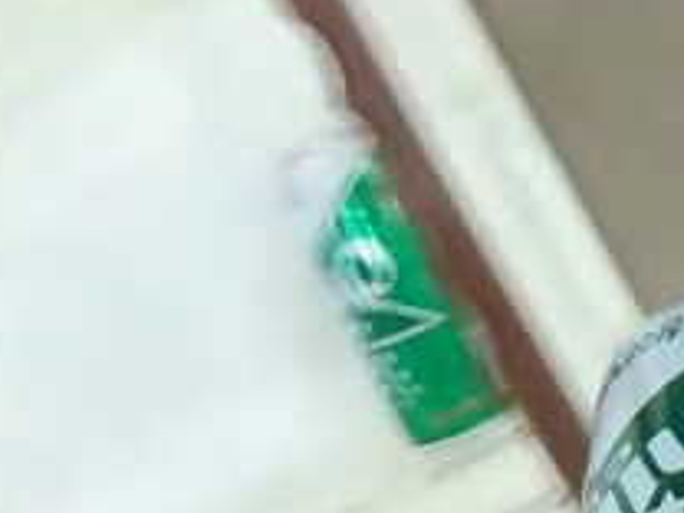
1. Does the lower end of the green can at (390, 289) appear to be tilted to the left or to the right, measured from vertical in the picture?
Right.
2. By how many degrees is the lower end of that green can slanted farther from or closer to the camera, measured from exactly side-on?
Farther by 10 degrees.
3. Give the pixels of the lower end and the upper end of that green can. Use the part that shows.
(462, 434) and (320, 144)
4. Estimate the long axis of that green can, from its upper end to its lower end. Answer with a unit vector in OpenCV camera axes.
x=0.44, y=0.89, z=0.12
